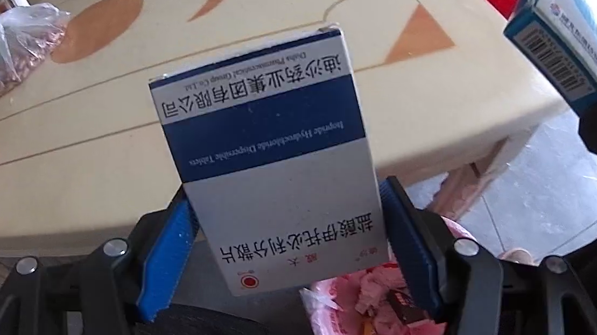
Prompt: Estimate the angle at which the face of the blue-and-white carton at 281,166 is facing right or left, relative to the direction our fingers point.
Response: 1° right.

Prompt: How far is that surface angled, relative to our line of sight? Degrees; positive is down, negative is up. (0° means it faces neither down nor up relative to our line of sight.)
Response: 21

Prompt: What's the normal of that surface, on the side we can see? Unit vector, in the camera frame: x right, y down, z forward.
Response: (0.05, 0.35, -0.93)

